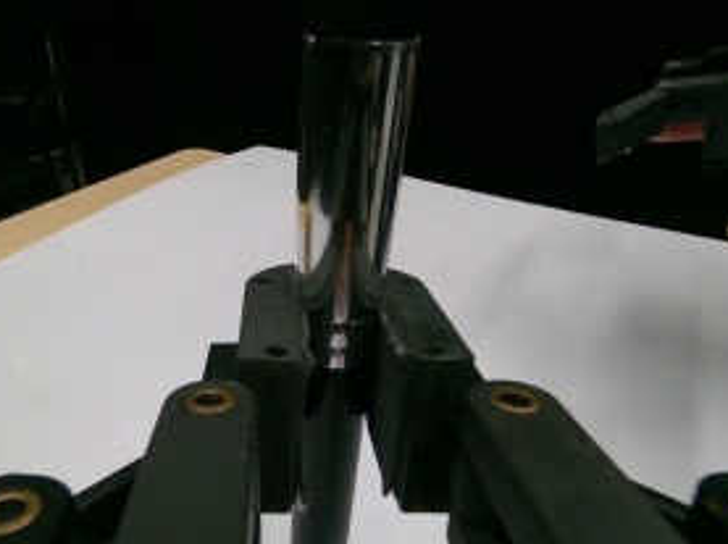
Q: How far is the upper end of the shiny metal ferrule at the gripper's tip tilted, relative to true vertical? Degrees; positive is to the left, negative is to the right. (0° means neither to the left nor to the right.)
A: 2
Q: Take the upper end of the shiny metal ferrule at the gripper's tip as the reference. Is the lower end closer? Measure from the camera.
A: No.
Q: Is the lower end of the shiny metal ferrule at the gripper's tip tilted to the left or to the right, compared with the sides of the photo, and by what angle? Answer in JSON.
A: {"direction": "left", "degrees": 4}
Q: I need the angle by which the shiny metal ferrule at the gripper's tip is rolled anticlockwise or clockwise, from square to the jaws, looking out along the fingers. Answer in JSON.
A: {"direction": "clockwise", "degrees": 1}
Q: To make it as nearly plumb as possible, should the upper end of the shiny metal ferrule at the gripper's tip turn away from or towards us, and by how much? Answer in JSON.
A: {"turn": "towards", "degrees": 3}
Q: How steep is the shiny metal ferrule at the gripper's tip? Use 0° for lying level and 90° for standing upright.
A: 87°.
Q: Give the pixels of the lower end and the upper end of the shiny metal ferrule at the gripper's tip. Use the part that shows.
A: 336,368 and 360,37
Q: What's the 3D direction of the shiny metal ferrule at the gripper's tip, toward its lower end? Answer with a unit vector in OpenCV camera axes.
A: [-0.08, 0.89, 0.44]
